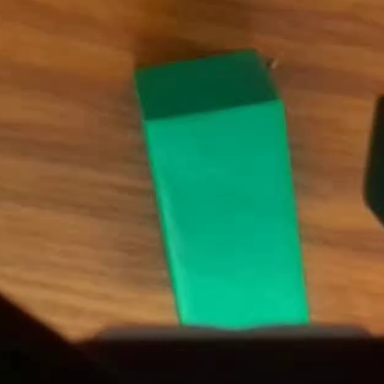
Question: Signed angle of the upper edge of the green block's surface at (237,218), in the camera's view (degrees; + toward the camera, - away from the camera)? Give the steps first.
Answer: Normal (right, down, forward): (0.03, 0.45, -0.89)
Result: 28

